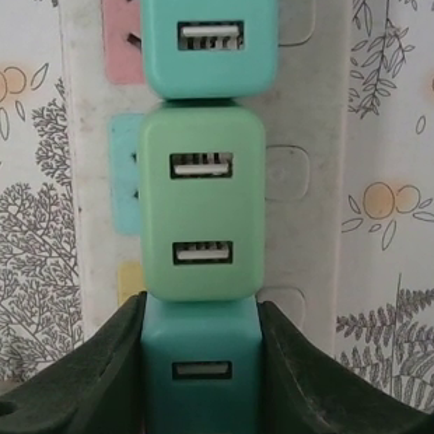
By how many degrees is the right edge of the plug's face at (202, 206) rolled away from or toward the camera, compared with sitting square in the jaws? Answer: away by 2 degrees
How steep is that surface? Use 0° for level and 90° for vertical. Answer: 2 degrees
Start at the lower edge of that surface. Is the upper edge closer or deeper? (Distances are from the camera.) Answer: closer
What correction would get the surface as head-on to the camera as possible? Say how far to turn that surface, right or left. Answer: turn it left by 1 degree
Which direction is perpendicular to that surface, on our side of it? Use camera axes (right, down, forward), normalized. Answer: (0.05, 0.25, -0.97)
